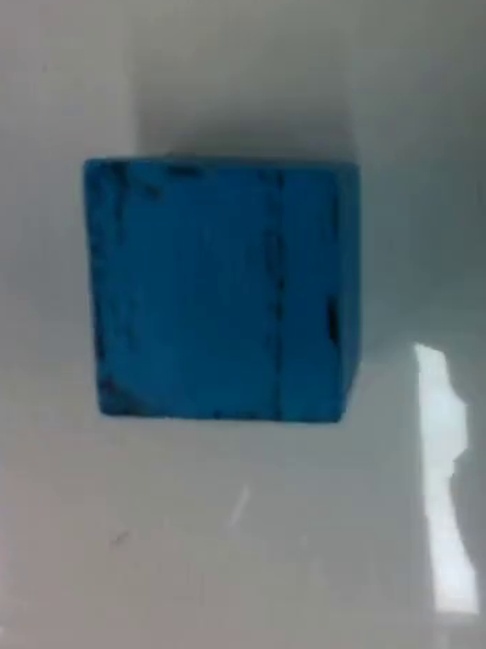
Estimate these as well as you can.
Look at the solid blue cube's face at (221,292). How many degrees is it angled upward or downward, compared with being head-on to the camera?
5° downward
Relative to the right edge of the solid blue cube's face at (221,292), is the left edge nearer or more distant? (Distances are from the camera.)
more distant
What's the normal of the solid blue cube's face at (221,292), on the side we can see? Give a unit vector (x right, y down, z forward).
[-0.22, 0.13, -0.97]
